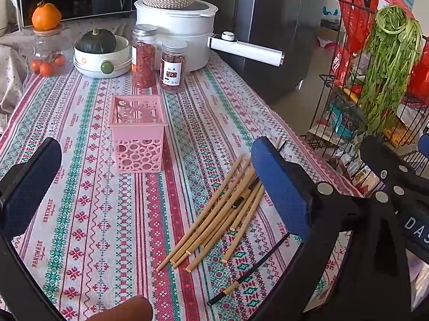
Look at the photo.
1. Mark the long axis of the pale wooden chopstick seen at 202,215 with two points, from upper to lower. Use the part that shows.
242,154 and 156,270
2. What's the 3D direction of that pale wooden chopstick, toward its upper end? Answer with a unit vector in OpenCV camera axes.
[0.43, -0.59, 0.68]
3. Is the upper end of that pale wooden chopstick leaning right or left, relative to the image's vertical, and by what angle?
right by 37 degrees
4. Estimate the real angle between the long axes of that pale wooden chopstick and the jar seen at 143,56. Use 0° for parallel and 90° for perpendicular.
89 degrees
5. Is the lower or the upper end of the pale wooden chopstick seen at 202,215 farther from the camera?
upper
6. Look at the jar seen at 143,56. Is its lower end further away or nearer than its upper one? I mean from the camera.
further away
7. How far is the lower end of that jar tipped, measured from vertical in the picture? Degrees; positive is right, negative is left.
0
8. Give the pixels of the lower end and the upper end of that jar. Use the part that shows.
144,88 and 143,24
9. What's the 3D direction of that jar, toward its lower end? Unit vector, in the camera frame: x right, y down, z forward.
[-0.15, 0.72, 0.68]
